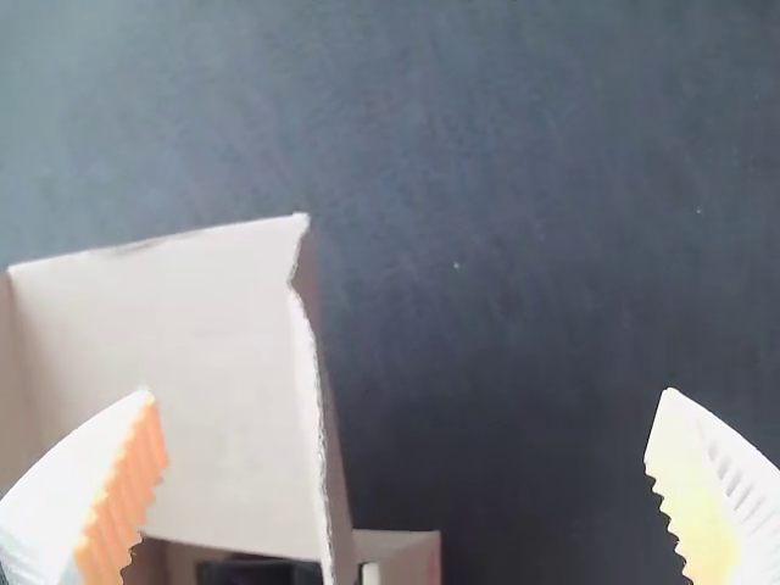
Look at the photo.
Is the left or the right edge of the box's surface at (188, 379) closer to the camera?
right
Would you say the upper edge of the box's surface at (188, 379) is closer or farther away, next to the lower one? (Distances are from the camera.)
closer
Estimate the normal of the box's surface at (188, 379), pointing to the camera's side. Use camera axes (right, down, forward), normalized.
[-0.26, 0.11, -0.96]
